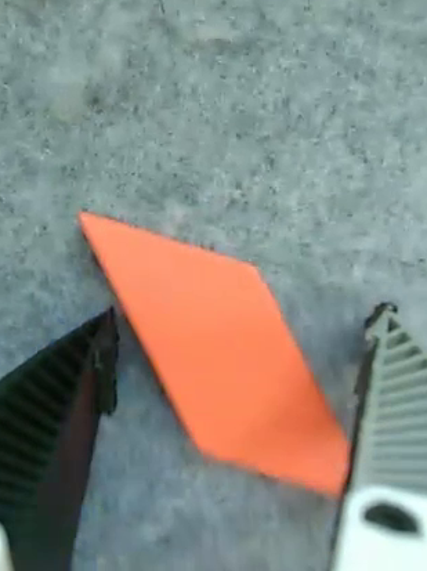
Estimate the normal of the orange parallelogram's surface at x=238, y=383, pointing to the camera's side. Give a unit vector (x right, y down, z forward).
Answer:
[0.16, -0.04, -0.99]
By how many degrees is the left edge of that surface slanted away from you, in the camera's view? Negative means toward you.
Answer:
-11
